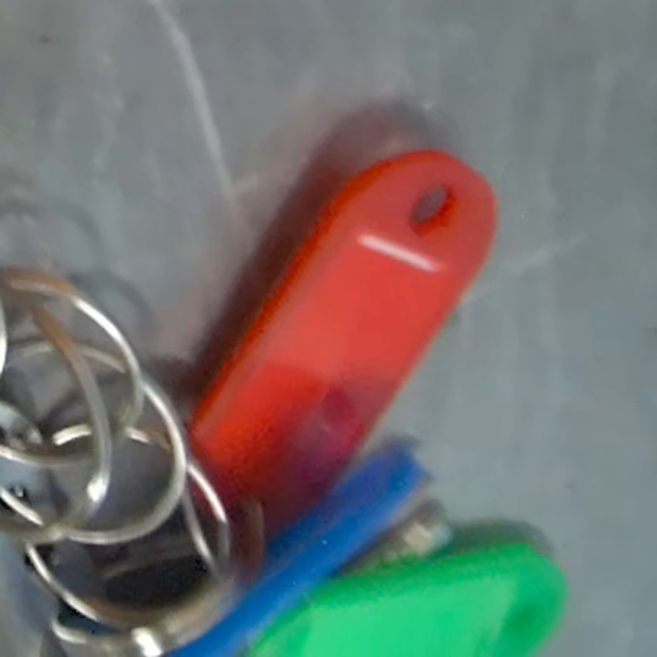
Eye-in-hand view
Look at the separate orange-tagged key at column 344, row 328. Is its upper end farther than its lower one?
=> no
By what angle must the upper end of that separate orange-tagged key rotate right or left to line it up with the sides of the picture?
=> turn it left by 34°
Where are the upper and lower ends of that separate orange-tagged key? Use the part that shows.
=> column 458, row 160 and column 229, row 496
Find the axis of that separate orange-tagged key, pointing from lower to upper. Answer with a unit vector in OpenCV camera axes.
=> x=0.58, y=-0.79, z=-0.18
